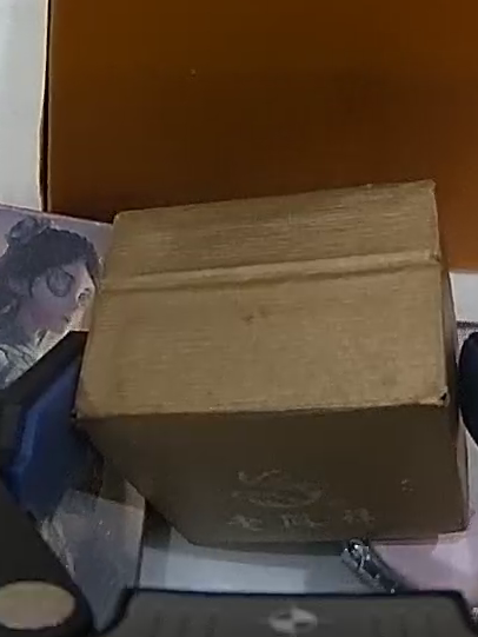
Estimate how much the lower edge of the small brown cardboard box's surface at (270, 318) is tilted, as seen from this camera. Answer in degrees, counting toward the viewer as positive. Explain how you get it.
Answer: Normal (right, down, forward): [-0.22, -0.55, -0.81]
Result: 34
